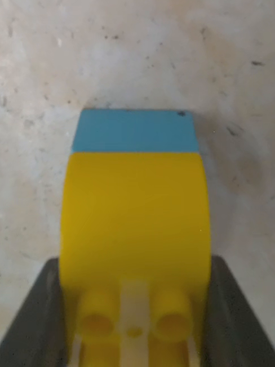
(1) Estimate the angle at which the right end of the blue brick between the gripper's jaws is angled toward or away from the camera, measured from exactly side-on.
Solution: 1 degree away from the camera.
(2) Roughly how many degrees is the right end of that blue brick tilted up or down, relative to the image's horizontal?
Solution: 0 degrees.
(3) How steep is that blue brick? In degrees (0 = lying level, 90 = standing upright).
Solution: 2 degrees.
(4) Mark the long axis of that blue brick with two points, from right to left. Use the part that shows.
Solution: column 198, row 131 and column 71, row 131
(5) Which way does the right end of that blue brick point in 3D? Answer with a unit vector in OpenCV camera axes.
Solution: x=1.00, y=0.00, z=0.03
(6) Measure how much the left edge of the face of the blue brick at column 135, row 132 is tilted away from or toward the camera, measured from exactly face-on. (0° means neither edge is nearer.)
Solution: 2 degrees toward the camera.
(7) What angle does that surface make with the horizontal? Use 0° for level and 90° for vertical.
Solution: 87 degrees.
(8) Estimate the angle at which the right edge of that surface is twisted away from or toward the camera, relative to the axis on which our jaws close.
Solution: 1 degree away from the camera.
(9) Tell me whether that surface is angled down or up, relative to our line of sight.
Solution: Up.
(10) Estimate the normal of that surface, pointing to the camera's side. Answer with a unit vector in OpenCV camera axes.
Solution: x=0.02, y=-0.81, z=-0.59
